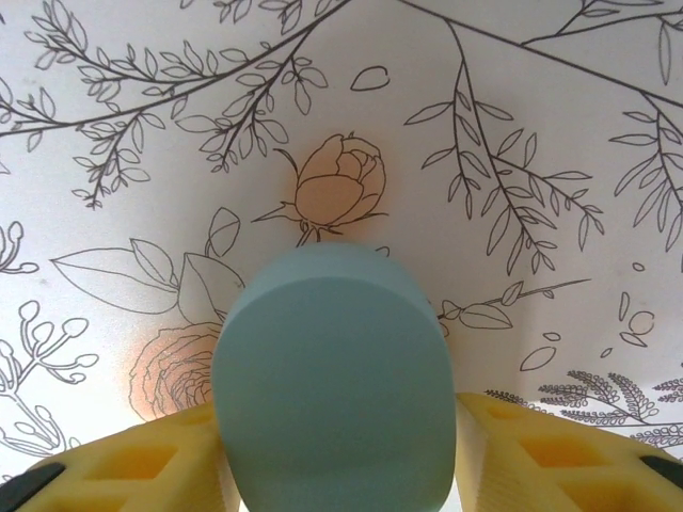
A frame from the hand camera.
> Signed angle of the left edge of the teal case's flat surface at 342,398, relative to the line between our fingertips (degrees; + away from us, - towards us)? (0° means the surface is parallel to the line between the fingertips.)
-2
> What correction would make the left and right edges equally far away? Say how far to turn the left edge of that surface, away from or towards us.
Turn it 2 deg away from us
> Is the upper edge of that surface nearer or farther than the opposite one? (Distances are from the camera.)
Nearer
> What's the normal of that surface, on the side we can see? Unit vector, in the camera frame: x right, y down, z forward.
(0.03, 0.28, -0.96)
